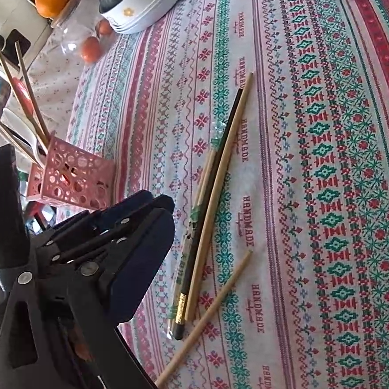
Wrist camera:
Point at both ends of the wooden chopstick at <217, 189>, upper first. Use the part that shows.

<251, 73> and <191, 306>

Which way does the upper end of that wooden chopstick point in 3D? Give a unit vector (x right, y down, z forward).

x=0.27, y=-0.96, z=0.01

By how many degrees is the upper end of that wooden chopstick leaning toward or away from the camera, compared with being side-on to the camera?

4° away

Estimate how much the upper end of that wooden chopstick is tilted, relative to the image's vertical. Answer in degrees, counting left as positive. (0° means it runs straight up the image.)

-15

